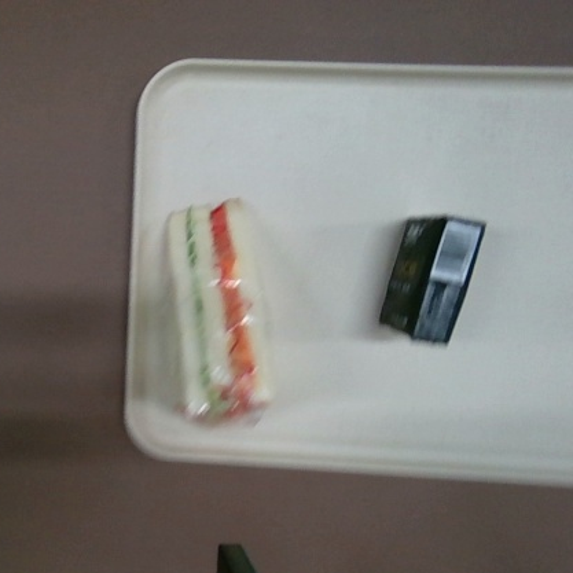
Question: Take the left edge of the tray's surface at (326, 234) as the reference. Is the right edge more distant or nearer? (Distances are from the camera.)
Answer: more distant

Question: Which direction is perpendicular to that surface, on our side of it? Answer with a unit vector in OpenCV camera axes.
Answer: x=0.20, y=0.09, z=-0.98

